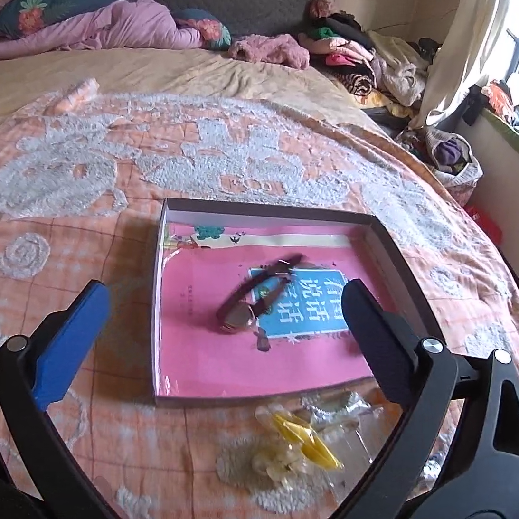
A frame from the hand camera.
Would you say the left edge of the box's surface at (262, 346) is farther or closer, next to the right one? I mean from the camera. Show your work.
Normal (right, down, forward): x=0.25, y=-0.64, z=-0.73
Result: Closer

